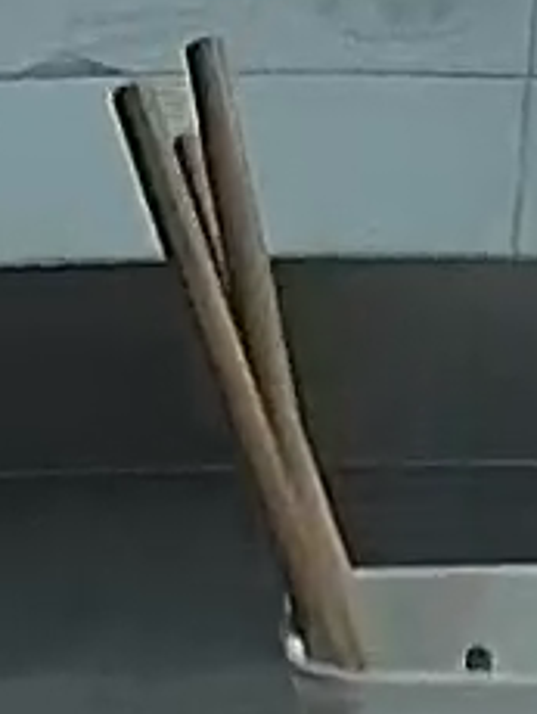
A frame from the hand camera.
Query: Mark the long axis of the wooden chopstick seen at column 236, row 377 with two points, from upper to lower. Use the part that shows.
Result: column 125, row 82 and column 356, row 671
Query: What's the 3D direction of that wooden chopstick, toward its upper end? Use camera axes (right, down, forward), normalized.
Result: x=-0.38, y=-0.92, z=-0.04
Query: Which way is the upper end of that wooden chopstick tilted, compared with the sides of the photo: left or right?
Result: Left.
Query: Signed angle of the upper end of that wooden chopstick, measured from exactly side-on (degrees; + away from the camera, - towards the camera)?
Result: -3
